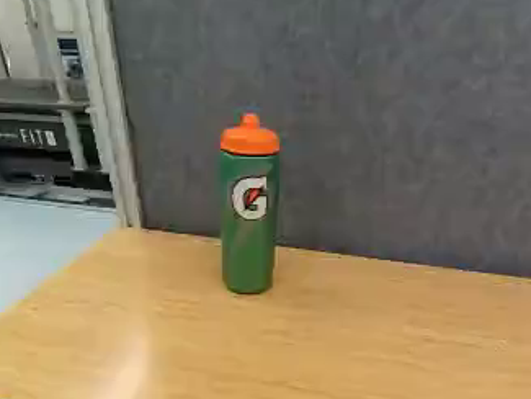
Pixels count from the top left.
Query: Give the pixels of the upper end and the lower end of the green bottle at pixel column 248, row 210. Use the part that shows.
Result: column 249, row 113 and column 246, row 293
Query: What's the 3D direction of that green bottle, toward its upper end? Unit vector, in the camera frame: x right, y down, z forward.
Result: [0.04, -0.96, -0.29]
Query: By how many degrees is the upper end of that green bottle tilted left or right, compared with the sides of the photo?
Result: Right by 1°
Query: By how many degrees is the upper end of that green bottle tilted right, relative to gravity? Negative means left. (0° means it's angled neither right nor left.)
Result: 0
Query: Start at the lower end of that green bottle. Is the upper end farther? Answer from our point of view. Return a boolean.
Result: False
